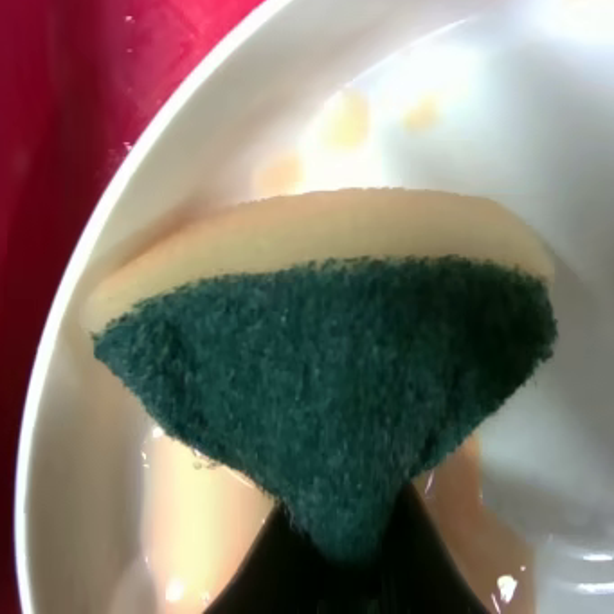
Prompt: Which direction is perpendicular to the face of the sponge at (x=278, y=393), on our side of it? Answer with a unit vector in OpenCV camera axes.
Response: (-0.21, 0.12, -0.97)

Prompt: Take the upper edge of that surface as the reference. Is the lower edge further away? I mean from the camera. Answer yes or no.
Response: yes

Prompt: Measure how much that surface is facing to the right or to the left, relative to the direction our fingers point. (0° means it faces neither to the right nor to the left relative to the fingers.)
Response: 8 degrees to the left

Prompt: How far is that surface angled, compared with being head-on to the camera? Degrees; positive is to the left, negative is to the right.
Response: 15

